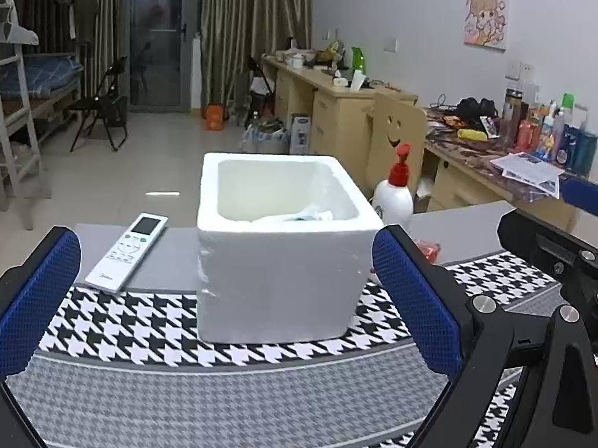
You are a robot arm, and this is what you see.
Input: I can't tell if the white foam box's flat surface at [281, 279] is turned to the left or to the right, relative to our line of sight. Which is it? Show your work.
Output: Normal (right, down, forward): (0.20, 0.54, -0.82)
Result: Right
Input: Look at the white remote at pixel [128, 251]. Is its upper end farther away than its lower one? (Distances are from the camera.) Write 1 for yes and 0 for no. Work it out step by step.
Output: Ends: upper [159, 210]; lower [97, 292]
Axis, lower to upper (right, down, forward): (0.02, -0.53, 0.85)
Result: 1
